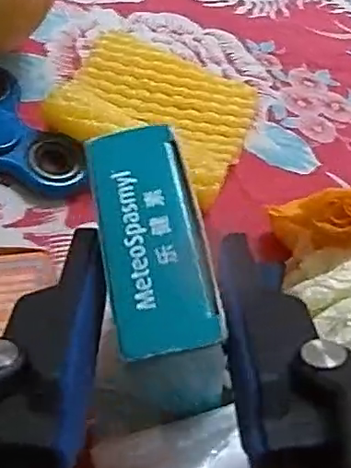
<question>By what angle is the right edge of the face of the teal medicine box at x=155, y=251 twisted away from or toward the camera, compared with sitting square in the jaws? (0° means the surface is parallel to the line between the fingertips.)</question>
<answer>Toward the camera by 8 degrees.</answer>
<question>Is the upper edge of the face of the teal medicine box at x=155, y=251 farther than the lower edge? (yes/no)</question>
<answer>Yes.</answer>
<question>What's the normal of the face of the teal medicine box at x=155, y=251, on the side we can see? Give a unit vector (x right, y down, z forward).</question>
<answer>[-0.11, -0.46, -0.88]</answer>
